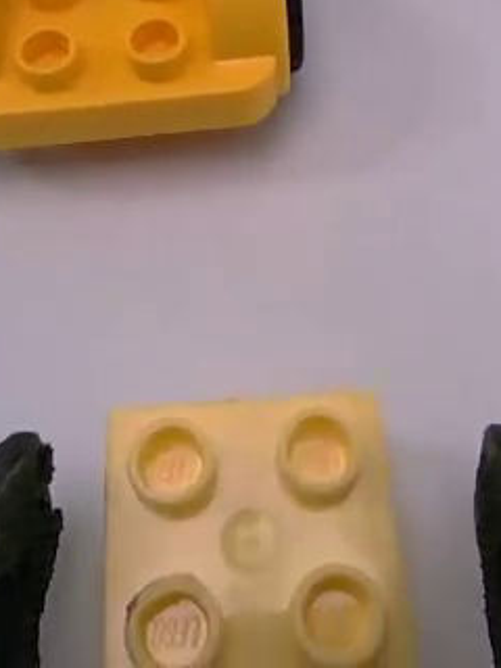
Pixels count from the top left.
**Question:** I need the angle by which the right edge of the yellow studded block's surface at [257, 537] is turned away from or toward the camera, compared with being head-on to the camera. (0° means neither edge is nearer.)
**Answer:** toward by 1 degree

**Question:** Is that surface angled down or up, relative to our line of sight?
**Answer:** up

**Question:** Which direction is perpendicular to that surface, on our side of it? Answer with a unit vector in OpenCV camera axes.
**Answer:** x=-0.02, y=-0.39, z=-0.92

